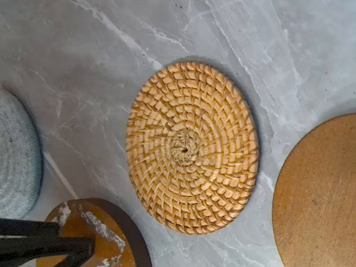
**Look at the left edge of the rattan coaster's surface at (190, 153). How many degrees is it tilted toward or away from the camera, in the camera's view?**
away by 45 degrees

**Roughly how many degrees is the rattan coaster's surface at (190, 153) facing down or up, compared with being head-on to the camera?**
0 degrees

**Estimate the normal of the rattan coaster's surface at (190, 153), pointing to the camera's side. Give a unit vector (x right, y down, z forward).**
x=-0.73, y=-0.05, z=-0.69

